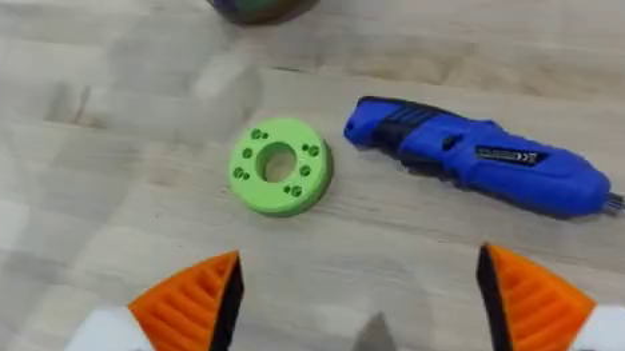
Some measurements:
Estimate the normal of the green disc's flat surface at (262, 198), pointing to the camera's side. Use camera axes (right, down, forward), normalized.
x=-0.27, y=-0.37, z=-0.89

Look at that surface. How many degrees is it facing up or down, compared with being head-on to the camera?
Up by 21 degrees

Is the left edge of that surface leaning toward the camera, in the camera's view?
No

